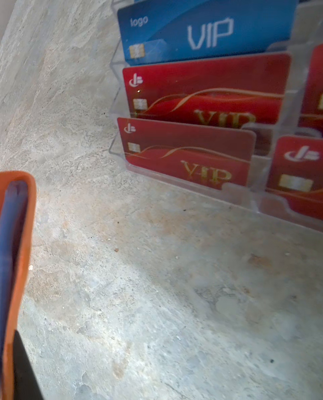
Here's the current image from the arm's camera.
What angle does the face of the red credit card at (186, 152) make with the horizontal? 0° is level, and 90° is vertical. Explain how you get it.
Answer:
Normal (right, down, forward): [-0.57, 0.63, -0.52]
Up: [-0.35, -0.26, -0.90]
Result: 60 degrees.
